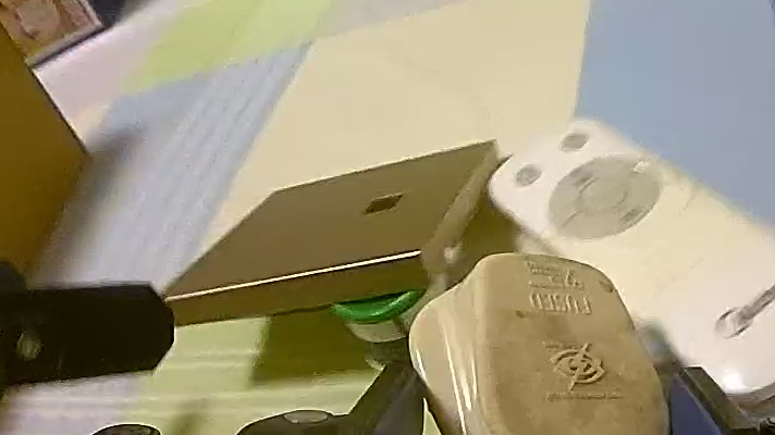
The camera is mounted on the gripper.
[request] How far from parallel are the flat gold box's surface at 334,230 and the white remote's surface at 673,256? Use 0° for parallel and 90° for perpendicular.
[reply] 20°.
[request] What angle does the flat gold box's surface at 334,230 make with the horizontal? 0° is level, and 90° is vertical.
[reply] 20°.
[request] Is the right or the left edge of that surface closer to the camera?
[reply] Right.
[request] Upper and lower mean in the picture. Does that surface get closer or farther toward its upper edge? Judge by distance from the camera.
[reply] Farther.
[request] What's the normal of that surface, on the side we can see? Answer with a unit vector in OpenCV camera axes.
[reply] [-0.33, -0.88, -0.34]
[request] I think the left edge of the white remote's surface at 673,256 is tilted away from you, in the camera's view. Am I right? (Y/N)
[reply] Y
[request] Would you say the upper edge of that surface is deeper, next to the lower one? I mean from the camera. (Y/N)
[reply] Y
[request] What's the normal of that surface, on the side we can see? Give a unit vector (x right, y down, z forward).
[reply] [-0.41, -0.68, -0.61]
